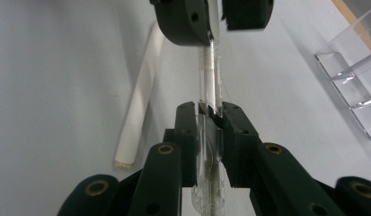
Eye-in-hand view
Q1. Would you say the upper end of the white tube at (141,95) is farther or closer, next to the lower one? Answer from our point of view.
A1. farther

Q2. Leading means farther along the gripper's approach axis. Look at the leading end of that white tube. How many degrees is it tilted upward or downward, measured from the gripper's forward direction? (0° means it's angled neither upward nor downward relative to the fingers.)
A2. 43 degrees up

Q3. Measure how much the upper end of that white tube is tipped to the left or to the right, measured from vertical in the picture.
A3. 14 degrees right

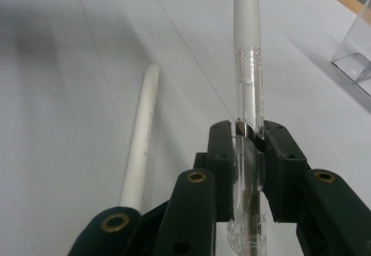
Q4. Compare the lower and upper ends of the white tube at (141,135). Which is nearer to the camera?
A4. lower

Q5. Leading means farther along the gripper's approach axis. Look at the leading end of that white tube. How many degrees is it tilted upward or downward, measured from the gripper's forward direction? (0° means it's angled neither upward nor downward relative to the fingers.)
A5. 36 degrees up

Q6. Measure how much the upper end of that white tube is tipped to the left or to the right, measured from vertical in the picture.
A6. 9 degrees right

